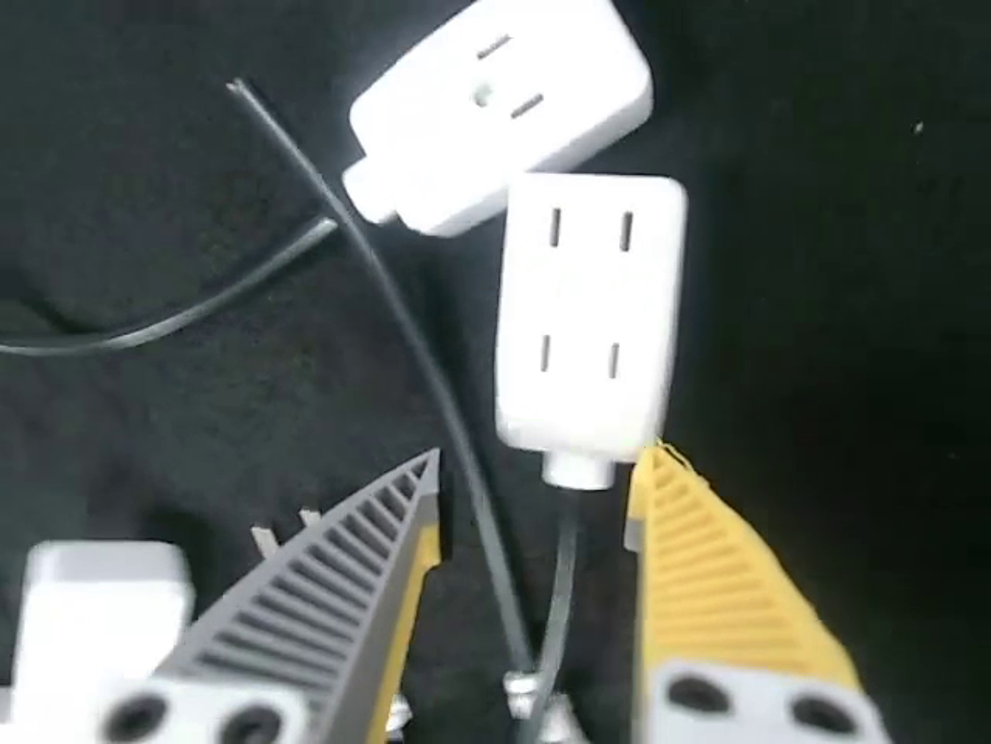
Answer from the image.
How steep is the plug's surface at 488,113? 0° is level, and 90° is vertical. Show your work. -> Normal (right, down, forward): x=-0.26, y=0.13, z=-0.96
Up: x=-0.23, y=0.11, z=-0.97
Result: 2°.
